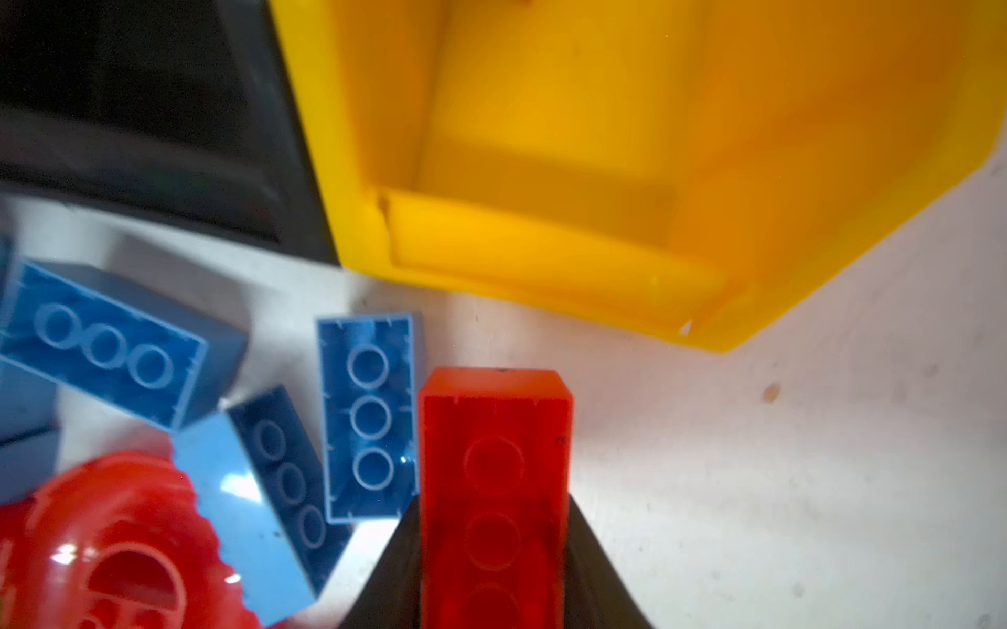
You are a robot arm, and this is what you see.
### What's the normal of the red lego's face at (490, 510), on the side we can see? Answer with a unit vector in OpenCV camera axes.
(0.04, 0.02, -1.00)

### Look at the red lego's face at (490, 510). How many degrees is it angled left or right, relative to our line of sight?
0 deg

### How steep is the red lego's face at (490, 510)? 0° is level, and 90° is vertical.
3 deg

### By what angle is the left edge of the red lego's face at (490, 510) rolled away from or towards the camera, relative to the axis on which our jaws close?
away by 2 deg

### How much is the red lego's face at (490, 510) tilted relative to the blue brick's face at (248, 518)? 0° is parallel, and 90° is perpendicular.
3 deg

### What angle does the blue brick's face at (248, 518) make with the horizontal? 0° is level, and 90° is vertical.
1 deg

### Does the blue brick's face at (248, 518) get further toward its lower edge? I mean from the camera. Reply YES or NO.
YES

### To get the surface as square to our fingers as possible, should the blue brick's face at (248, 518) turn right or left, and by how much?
turn it right by 2 deg

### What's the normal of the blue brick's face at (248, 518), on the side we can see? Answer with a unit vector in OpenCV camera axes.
(0.03, 0.07, -1.00)

